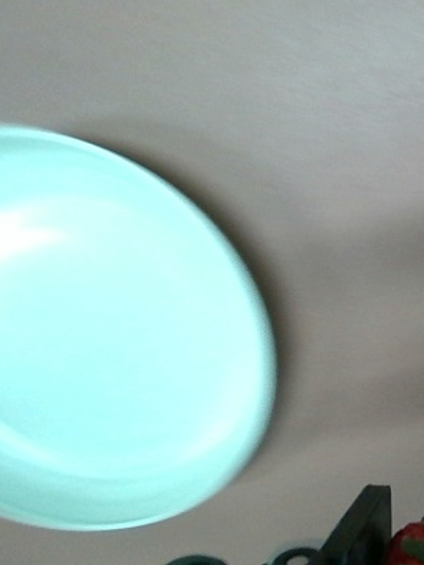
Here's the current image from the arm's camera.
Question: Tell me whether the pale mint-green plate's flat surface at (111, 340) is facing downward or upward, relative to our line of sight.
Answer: down

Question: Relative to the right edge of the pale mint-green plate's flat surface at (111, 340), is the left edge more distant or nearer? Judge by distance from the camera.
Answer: more distant

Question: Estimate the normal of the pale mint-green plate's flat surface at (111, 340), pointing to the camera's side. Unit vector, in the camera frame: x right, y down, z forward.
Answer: (-0.42, 0.23, -0.88)

